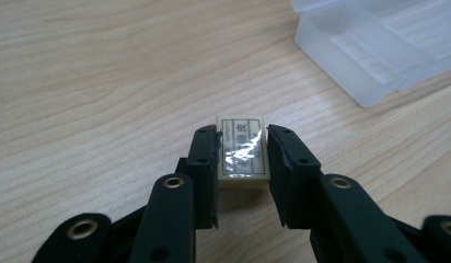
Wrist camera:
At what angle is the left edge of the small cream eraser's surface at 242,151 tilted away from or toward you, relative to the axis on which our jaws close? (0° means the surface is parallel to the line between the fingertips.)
1 degree toward me.
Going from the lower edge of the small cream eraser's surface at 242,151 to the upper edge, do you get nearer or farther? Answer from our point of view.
Farther.
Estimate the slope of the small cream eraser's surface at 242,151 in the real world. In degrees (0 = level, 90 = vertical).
1 degree.
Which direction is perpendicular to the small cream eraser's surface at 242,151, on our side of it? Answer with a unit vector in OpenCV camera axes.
[0.05, -0.52, -0.85]
